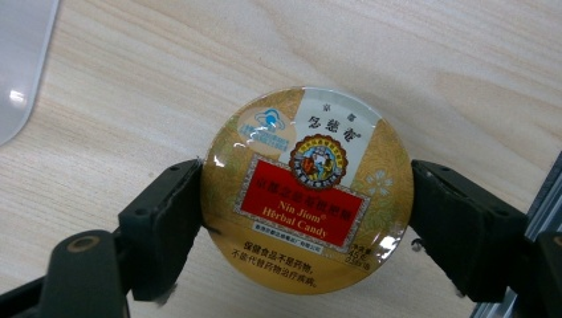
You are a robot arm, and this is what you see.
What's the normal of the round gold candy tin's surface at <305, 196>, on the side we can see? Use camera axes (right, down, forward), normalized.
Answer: [-0.02, 0.14, -0.99]
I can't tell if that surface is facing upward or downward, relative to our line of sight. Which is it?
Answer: downward
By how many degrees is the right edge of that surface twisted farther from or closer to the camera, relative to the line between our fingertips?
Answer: 2° closer to the camera
